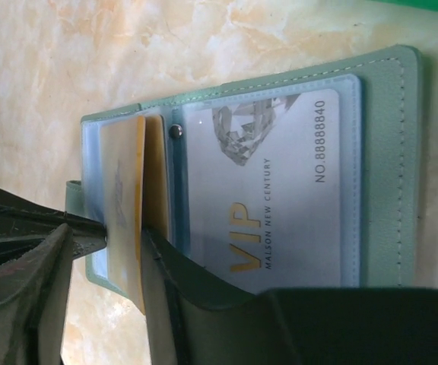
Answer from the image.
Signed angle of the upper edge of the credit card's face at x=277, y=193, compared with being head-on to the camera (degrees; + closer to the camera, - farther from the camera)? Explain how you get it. Normal (right, down, forward): x=-0.50, y=0.00, z=-0.86
Result: 2
